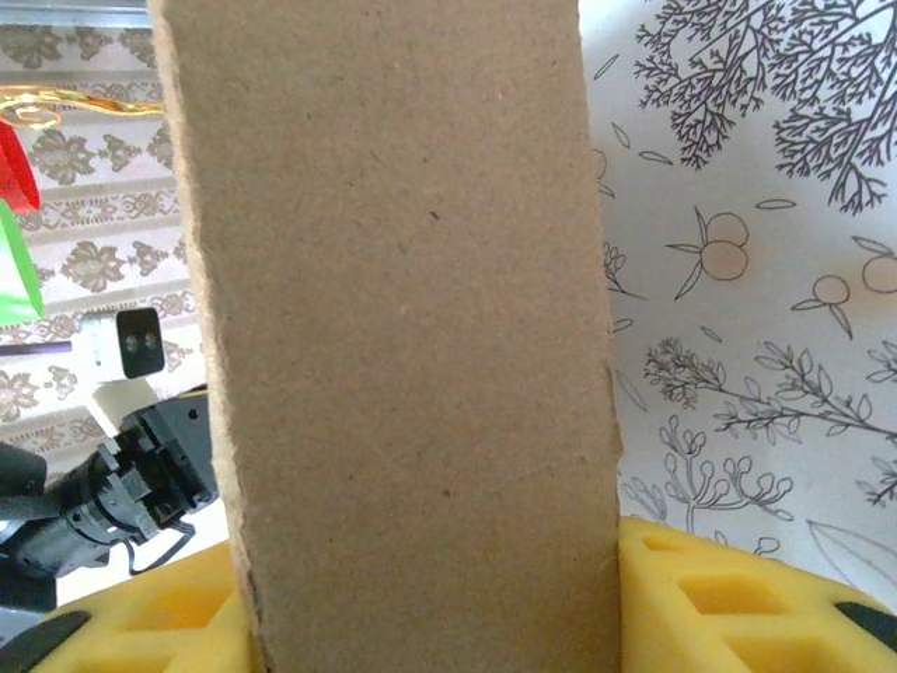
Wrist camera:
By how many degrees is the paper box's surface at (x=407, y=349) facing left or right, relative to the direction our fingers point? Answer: Right by 22°.
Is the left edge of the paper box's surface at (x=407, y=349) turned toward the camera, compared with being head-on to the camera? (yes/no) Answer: Yes.
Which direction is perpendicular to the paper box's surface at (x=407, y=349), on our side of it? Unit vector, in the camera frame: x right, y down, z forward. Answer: x=0.35, y=0.07, z=-0.93
